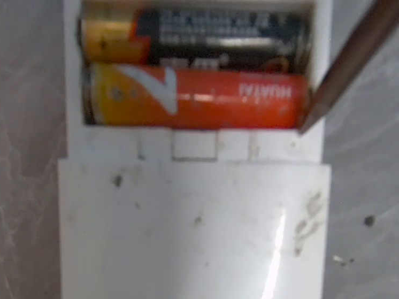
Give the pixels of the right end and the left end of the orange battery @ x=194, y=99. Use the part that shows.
x=305, y=105 and x=82, y=93
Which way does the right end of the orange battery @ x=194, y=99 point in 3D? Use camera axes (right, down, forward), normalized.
x=1.00, y=0.05, z=0.01
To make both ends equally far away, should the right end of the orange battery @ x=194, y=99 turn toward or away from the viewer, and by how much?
0 degrees
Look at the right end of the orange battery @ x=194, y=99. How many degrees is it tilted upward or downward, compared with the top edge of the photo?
3 degrees down
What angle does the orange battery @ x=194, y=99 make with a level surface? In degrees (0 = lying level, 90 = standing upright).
24 degrees
